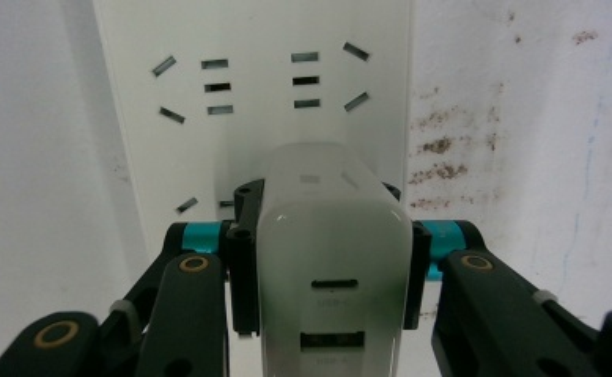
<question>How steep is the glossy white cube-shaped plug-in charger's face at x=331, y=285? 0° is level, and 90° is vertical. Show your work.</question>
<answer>Normal (right, down, forward): [0.08, 0.30, -0.95]
Up: [0.08, 0.32, -0.94]
Result: 1°</answer>
